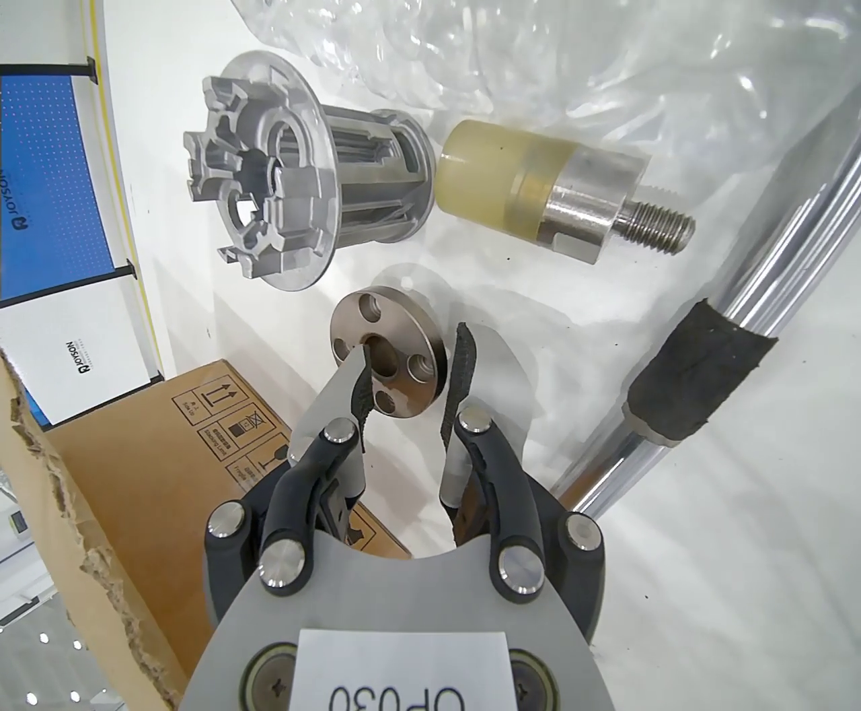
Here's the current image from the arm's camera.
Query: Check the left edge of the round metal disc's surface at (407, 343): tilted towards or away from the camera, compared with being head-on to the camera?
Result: away from the camera
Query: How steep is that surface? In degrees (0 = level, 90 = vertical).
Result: 6°
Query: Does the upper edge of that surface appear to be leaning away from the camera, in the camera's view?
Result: no
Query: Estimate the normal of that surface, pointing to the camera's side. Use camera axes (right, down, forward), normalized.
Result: [-0.49, 0.37, -0.79]
